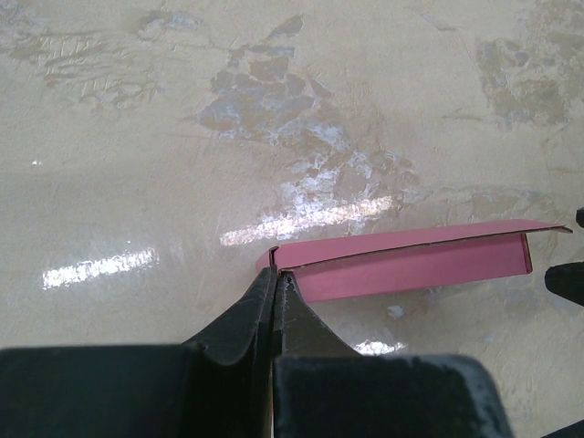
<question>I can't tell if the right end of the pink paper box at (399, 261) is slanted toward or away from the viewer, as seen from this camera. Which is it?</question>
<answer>Away.</answer>
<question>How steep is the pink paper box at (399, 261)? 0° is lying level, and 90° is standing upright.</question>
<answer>1 degree.</answer>
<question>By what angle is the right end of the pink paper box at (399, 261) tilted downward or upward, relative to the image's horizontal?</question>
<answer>Up by 5 degrees.</answer>
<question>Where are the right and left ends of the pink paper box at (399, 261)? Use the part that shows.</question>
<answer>(574, 245) and (257, 275)</answer>
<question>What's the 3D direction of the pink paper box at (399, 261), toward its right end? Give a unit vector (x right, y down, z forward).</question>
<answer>x=0.98, y=-0.06, z=0.17</answer>
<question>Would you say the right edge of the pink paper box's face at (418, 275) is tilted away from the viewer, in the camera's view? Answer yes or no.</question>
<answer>Yes.</answer>
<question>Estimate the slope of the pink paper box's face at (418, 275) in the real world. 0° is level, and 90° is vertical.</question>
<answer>21 degrees.</answer>
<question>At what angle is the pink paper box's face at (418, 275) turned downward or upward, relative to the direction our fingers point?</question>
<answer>Up by 38 degrees.</answer>
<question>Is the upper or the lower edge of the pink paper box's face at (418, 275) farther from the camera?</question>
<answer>Lower.</answer>
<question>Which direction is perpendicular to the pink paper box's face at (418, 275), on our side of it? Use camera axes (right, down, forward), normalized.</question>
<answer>x=0.20, y=0.16, z=-0.97</answer>
